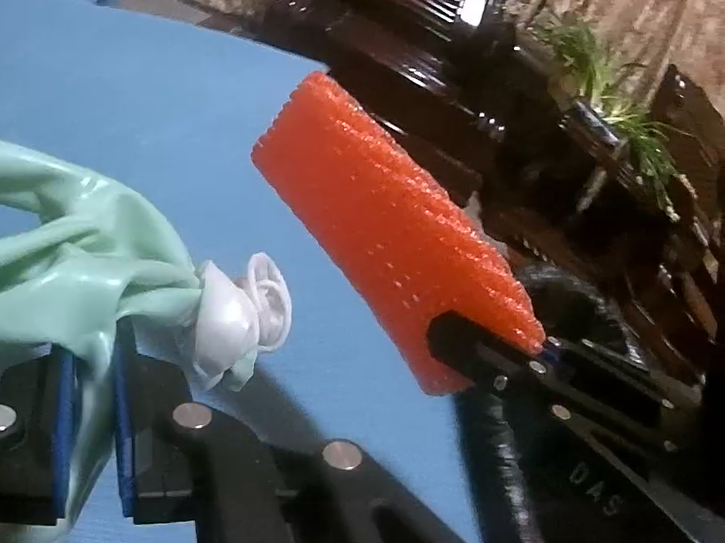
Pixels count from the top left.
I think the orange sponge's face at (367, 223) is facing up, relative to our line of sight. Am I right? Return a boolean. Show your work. Normal (right, down, forward): x=-0.26, y=0.45, z=-0.85
Result: False
